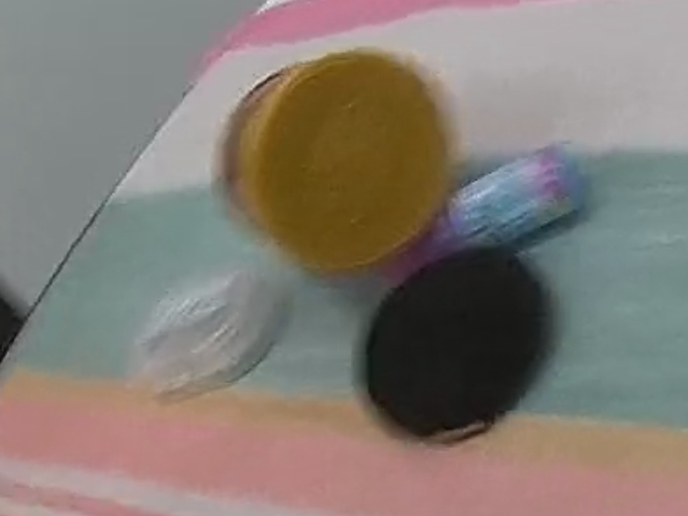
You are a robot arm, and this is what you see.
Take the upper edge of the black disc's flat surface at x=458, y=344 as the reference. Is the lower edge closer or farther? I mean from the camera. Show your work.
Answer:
Normal (right, down, forward): (-0.59, -0.51, -0.62)
Result: closer
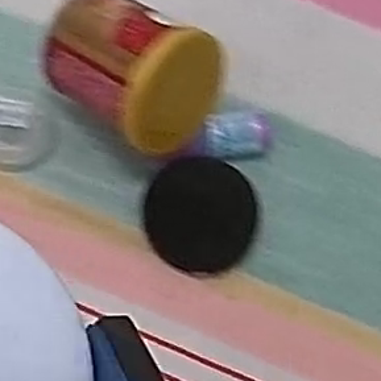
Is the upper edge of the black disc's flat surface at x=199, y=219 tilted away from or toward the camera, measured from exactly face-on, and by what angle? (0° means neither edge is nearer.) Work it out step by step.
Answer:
Normal (right, down, forward): (0.12, -0.37, -0.92)
Result: 20° away
